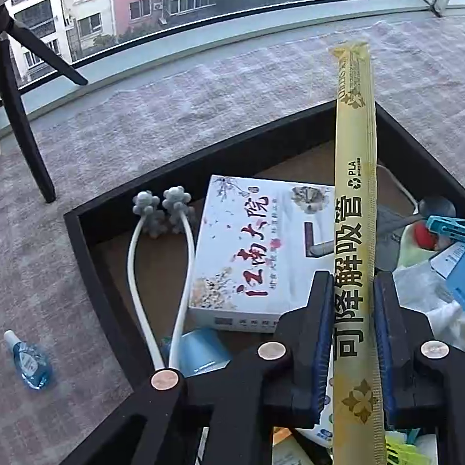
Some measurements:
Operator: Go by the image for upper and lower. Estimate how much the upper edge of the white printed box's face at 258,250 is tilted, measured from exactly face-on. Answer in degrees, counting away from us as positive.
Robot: 34
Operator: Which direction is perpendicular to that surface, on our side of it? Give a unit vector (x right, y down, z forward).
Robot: [-0.03, -0.60, -0.80]
